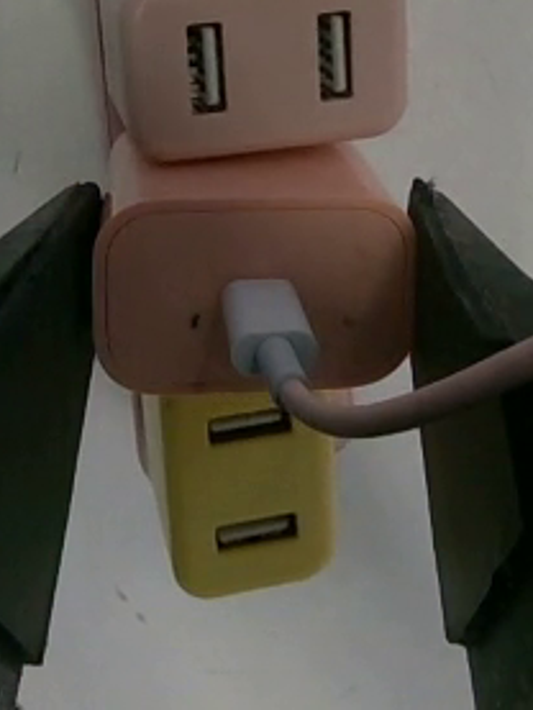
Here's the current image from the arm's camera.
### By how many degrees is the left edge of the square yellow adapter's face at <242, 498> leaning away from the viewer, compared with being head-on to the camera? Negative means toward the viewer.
-12

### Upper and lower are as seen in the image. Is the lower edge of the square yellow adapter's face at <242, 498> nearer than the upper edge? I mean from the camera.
no

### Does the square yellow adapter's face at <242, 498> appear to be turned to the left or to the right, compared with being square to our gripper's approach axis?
to the right

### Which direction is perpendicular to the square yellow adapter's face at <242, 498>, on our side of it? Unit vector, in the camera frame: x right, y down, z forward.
x=0.19, y=0.43, z=-0.88

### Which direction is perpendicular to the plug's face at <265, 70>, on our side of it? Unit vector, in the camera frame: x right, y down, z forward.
x=0.21, y=0.45, z=-0.87

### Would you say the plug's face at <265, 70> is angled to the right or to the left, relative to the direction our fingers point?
to the right

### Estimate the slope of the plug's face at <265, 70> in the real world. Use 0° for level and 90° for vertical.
1 degree

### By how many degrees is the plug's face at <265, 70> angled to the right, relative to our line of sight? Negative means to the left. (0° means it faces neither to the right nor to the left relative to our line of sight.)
12

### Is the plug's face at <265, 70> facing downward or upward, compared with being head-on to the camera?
downward

